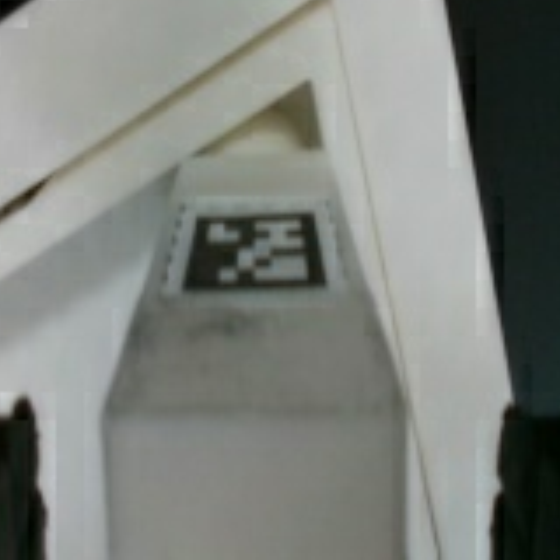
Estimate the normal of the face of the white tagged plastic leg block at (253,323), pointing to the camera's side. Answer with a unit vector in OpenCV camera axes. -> x=-0.01, y=-0.94, z=-0.34
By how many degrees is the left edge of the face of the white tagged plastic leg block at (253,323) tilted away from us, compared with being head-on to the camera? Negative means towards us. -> 3
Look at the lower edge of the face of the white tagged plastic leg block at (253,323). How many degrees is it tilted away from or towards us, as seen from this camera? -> 68° towards
